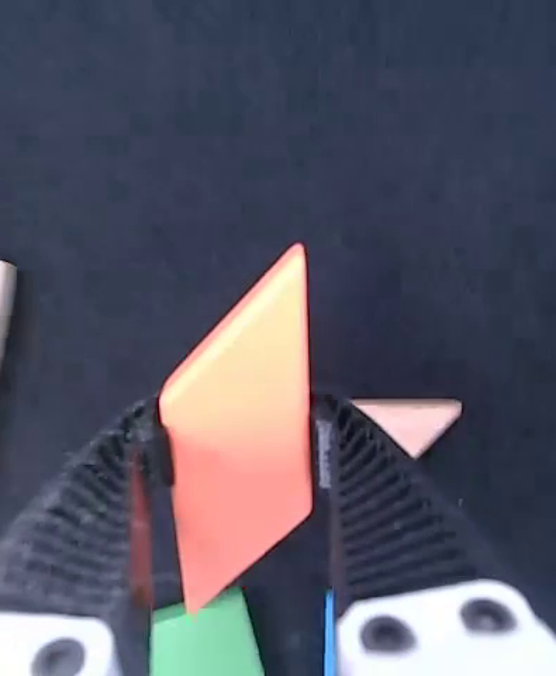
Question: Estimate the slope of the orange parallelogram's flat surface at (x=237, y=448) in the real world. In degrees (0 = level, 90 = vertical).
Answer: 24 degrees

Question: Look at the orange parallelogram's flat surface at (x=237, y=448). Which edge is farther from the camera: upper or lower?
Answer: lower

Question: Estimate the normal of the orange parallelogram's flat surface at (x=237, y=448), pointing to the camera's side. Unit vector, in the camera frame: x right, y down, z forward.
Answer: x=-0.03, y=0.38, z=-0.92

